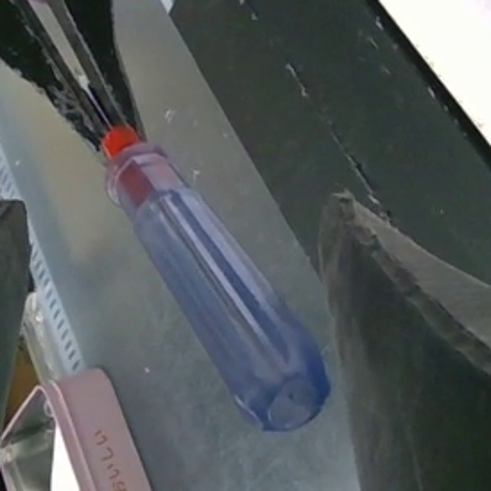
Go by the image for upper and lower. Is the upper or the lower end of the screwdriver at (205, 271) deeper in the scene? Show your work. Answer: Ends: upper (108, 131); lower (309, 420)
Axis, lower to upper (right, down, forward): [-0.45, -0.56, 0.69]
Result: upper
